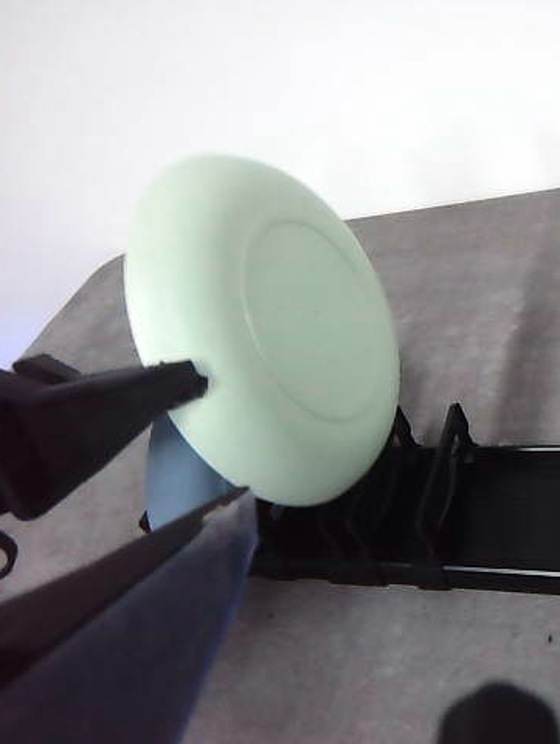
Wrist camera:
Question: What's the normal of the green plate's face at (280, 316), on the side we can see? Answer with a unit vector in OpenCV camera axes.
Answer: [0.71, -0.16, -0.69]

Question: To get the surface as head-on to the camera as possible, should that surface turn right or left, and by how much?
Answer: turn it 46° left

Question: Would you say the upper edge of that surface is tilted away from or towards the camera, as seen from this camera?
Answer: away

